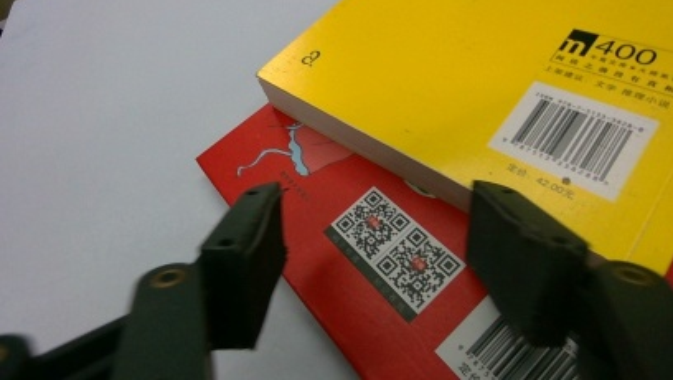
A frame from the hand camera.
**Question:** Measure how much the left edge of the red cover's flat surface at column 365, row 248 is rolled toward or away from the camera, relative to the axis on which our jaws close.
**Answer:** Away by 13°.

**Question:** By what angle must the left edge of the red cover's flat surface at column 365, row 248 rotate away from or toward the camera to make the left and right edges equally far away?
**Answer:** Turn it toward the camera by 11°.

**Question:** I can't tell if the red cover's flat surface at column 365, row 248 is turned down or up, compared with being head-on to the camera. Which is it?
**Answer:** Up.

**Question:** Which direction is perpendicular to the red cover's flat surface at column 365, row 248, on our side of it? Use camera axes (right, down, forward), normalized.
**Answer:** [-0.25, -0.51, -0.82]

